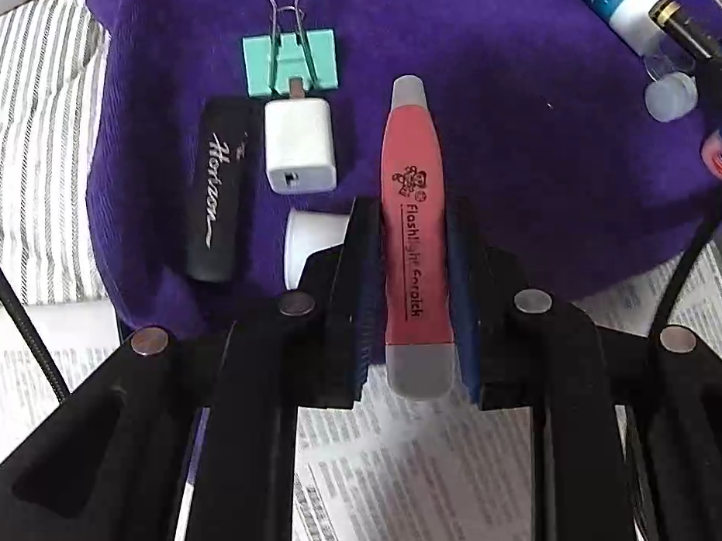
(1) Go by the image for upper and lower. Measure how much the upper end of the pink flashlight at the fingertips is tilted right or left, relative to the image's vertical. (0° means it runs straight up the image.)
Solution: 3 degrees left
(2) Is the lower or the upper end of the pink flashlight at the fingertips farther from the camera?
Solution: the upper end
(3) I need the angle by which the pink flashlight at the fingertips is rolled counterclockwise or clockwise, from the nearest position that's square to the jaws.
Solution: 4 degrees counterclockwise
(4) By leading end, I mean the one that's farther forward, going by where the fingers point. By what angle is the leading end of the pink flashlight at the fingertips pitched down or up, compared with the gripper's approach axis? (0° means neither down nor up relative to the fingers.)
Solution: 48 degrees up
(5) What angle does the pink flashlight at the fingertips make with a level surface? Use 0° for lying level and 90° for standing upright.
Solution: 5 degrees
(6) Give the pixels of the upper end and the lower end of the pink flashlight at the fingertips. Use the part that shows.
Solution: (406, 76) and (423, 399)
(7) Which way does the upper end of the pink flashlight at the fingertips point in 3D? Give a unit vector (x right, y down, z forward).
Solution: [-0.02, -1.00, 0.09]
